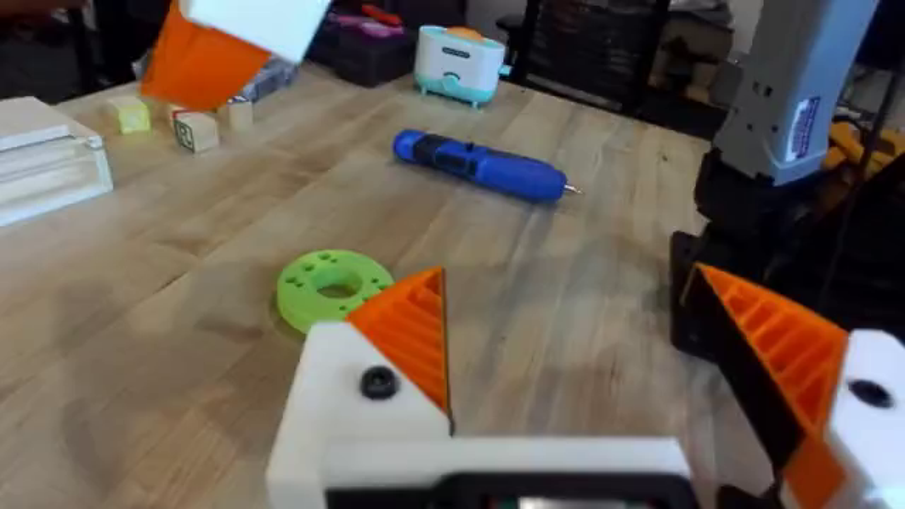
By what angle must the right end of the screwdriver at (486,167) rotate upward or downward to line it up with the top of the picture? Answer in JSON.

{"turn": "up", "degrees": 17}

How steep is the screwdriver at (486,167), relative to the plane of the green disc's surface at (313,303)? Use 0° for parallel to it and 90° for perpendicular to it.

1 degree

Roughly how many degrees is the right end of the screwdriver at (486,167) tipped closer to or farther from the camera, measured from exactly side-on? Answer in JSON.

{"direction": "closer", "degrees": 9}

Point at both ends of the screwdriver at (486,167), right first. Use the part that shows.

(579,194) and (394,139)

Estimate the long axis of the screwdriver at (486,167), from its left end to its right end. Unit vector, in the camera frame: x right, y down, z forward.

x=0.94, y=0.31, z=-0.17

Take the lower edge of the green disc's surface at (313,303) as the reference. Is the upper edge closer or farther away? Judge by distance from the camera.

farther away

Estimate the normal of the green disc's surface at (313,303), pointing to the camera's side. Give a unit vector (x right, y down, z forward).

x=0.18, y=-0.79, z=-0.58

